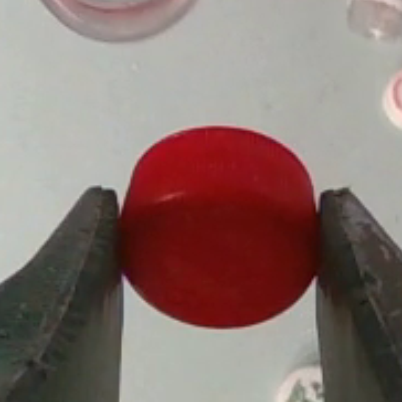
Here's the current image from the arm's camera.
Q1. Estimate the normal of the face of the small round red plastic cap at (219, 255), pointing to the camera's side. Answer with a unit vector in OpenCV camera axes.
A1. [0.01, 0.52, -0.85]

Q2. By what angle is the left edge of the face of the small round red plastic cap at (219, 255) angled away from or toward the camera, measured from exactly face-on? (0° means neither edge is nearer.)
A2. 2 deg toward the camera

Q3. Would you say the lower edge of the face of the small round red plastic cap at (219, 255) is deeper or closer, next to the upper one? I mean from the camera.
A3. deeper

